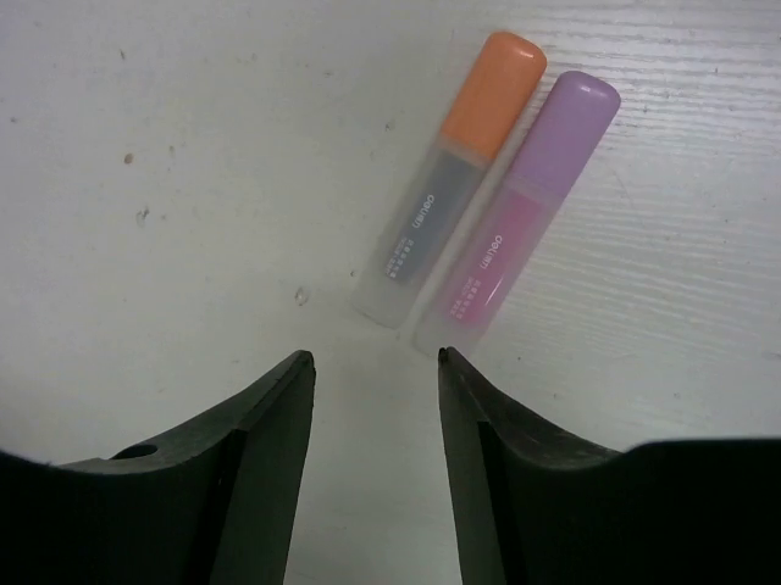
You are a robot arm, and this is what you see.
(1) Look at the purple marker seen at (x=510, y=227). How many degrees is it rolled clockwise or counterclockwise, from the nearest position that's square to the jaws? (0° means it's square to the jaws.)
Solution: 31 deg clockwise
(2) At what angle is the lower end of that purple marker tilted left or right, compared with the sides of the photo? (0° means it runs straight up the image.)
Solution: 30 deg left
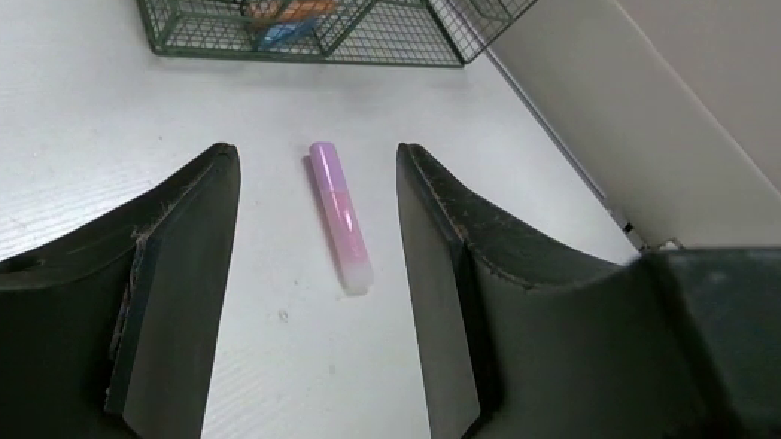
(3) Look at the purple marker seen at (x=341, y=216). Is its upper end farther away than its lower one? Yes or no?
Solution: yes
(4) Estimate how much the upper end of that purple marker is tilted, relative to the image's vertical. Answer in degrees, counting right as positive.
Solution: -15
